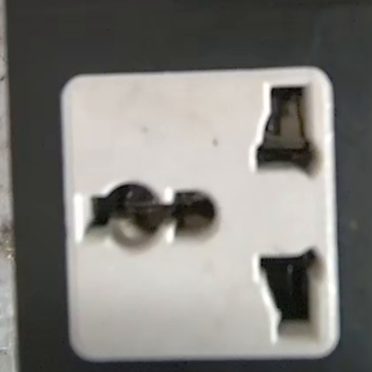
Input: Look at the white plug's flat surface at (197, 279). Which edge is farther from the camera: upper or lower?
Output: lower
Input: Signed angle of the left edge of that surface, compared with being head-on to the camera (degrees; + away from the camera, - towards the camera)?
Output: 3
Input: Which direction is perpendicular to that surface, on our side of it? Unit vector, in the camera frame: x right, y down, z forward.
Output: [-0.07, 0.18, -0.98]
